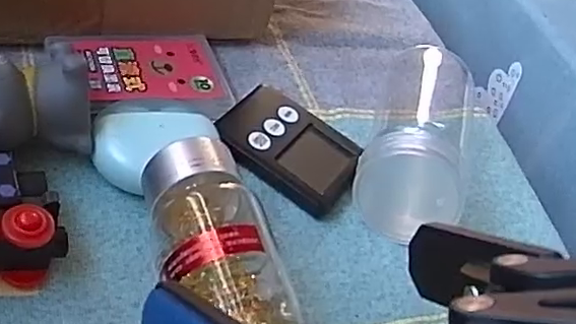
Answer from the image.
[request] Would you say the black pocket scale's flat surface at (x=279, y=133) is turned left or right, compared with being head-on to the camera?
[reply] Right.
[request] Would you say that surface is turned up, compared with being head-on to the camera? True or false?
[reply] True.
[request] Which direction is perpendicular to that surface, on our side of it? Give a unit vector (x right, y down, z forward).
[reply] (0.33, -0.67, -0.67)
